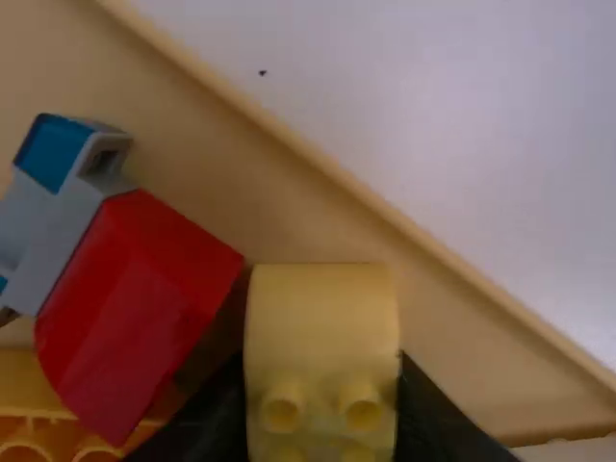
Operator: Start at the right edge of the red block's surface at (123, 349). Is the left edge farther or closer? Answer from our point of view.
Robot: Farther.
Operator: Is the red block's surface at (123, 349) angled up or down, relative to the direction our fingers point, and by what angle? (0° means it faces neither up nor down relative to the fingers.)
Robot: 28° up.
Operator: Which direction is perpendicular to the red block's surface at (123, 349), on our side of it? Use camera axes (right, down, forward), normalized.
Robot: (-0.22, -0.04, -0.97)
